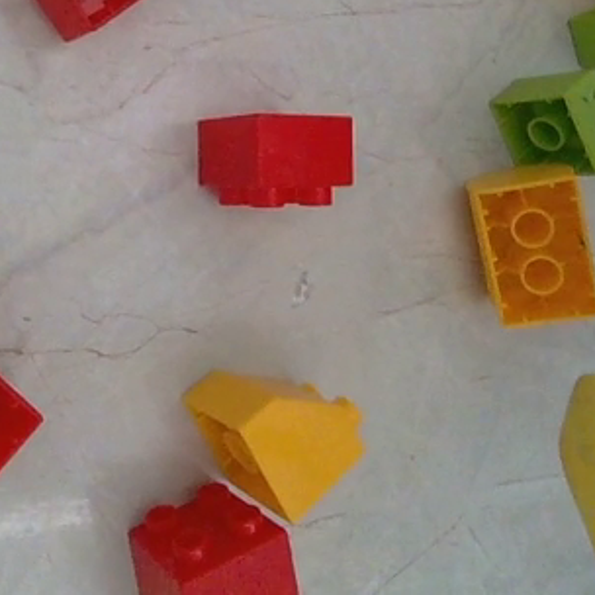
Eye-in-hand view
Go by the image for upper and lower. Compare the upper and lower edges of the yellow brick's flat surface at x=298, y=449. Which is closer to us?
the upper edge
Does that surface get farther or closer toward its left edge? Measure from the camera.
closer
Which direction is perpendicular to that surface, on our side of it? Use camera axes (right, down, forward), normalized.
(0.58, 0.13, -0.80)
